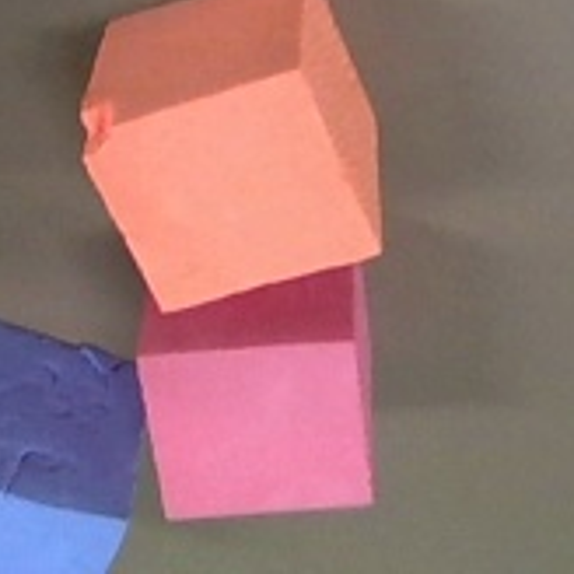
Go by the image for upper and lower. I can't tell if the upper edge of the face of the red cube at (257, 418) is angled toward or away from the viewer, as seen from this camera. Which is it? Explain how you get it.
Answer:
Normal (right, down, forward): [-0.05, 0.65, -0.76]
Result: toward
